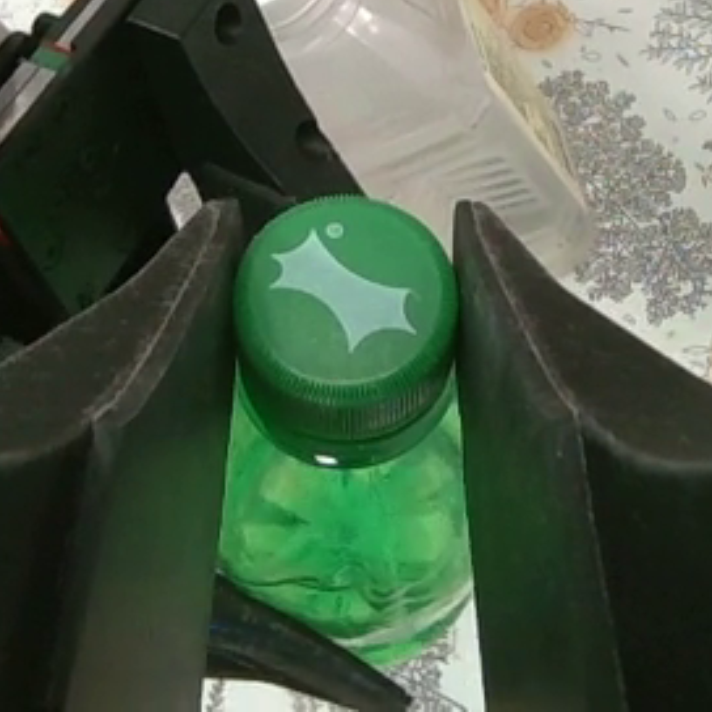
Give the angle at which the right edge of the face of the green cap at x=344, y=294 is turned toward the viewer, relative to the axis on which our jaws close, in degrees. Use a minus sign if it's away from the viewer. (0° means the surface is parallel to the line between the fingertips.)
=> 2
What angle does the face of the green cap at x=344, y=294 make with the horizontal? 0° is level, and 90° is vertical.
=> 24 degrees
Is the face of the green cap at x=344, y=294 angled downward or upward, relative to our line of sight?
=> up
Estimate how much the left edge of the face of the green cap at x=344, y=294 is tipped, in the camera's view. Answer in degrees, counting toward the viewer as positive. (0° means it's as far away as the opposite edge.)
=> -3
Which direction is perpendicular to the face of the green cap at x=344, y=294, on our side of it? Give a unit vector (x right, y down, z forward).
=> [-0.05, -0.34, -0.94]
